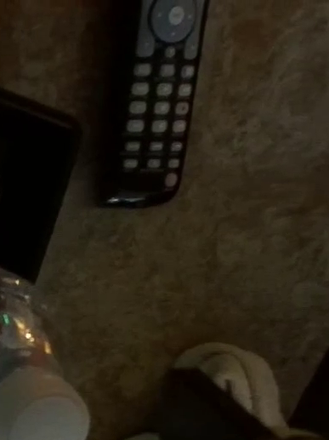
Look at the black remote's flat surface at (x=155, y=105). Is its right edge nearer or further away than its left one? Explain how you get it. Normal (right, down, forward): x=0.55, y=0.19, z=-0.81
Result: further away
